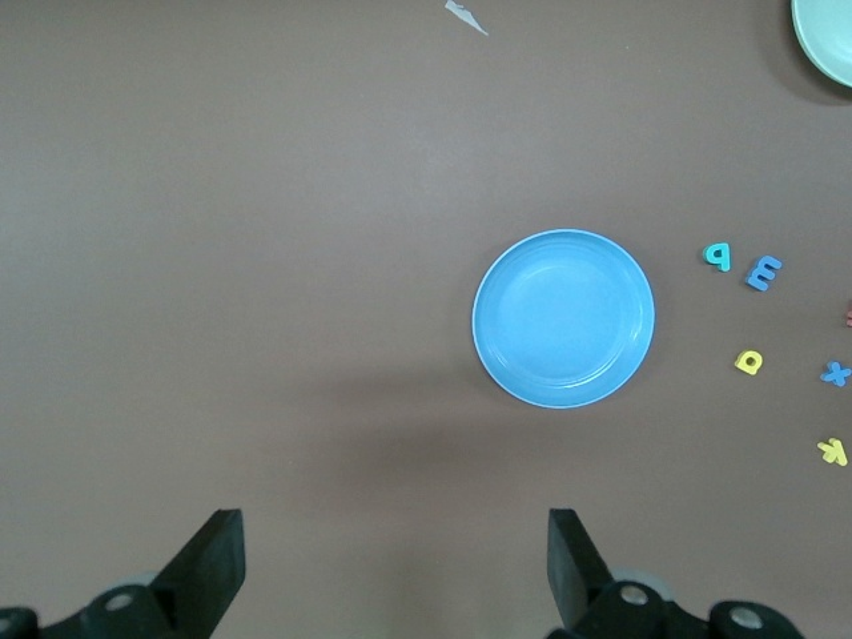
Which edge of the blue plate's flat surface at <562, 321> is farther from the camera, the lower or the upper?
lower
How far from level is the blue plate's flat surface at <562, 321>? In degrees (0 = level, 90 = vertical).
0 degrees
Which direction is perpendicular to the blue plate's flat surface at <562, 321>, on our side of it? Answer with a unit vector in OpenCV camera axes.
x=-0.03, y=0.14, z=-0.99
